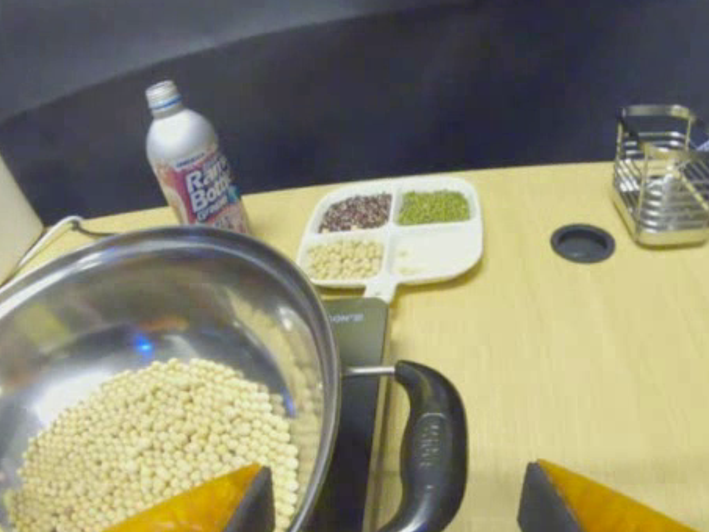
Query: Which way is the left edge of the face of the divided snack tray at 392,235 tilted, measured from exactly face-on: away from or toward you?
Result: Away from me.
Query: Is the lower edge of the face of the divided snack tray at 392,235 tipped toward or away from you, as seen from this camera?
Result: Toward me.
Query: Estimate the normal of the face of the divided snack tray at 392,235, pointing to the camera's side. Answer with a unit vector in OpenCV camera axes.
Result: x=-0.26, y=-0.76, z=-0.60
